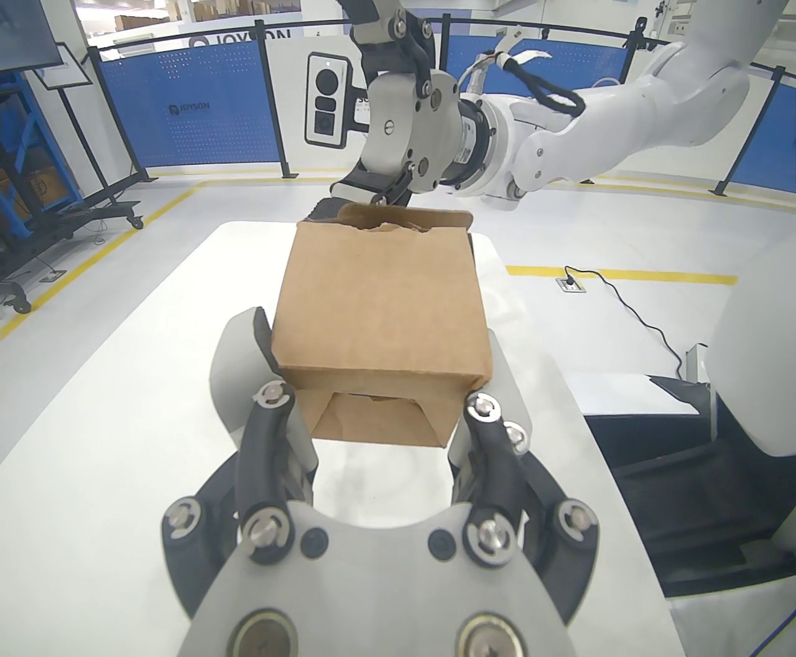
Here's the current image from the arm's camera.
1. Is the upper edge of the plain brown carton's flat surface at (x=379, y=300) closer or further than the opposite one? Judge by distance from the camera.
further
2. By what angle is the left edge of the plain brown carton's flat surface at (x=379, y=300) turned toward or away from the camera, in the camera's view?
0°
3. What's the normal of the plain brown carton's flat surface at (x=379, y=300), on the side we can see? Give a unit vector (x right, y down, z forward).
x=0.05, y=-0.58, z=-0.81
